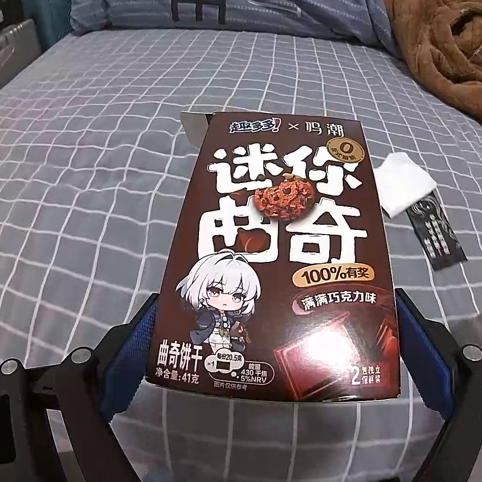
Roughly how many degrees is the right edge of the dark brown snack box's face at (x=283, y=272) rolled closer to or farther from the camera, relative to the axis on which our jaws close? 0 degrees
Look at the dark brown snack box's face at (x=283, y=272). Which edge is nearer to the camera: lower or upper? the lower edge
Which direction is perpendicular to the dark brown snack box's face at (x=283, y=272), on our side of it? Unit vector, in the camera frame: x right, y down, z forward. [-0.09, -0.51, -0.85]
